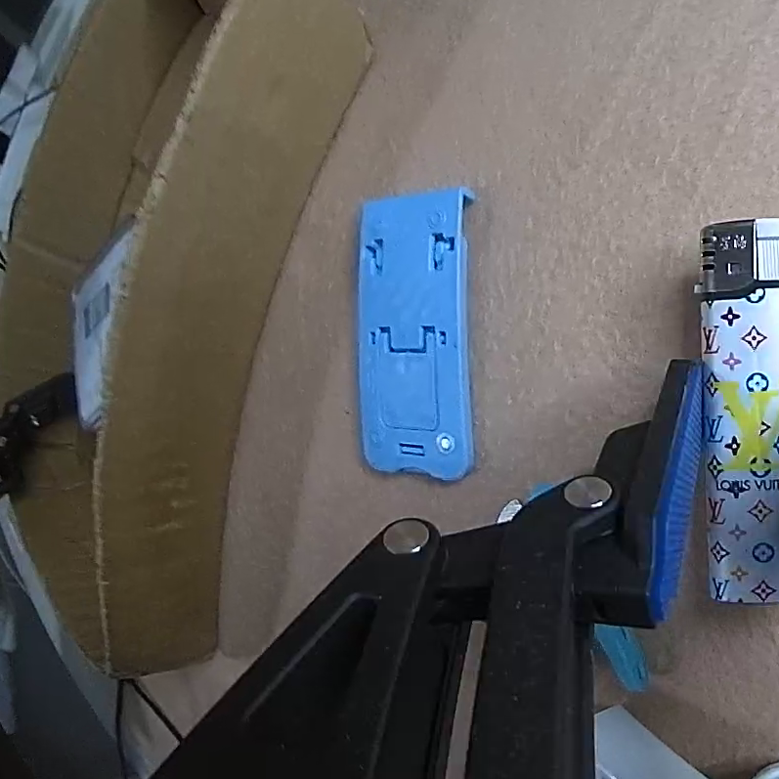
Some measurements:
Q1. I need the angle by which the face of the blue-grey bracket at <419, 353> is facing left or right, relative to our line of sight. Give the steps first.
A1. Normal (right, down, forward): [-0.63, 0.03, -0.78]
Result: 36° left

